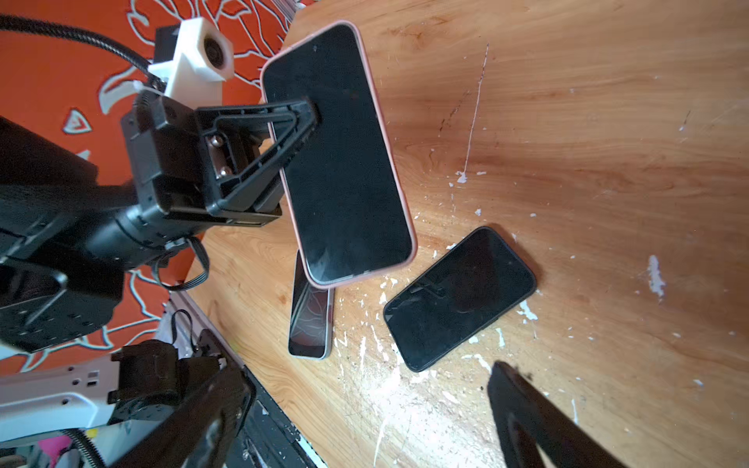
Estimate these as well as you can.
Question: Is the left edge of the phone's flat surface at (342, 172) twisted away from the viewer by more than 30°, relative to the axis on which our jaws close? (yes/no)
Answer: No.

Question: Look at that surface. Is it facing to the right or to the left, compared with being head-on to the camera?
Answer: To the left.

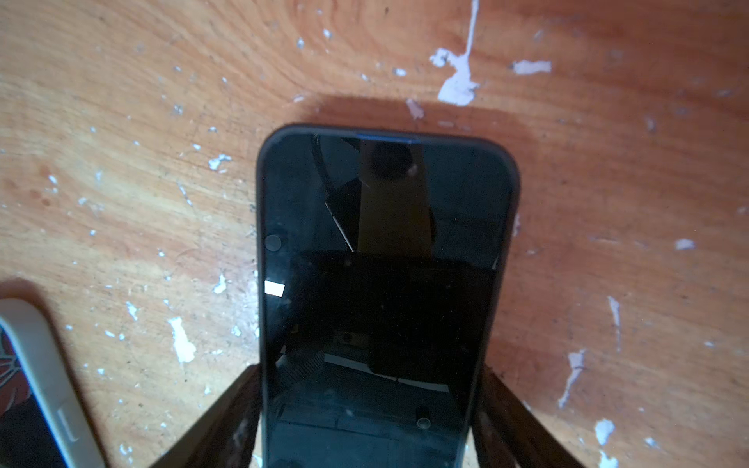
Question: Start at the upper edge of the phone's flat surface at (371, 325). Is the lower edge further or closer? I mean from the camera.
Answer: Further.

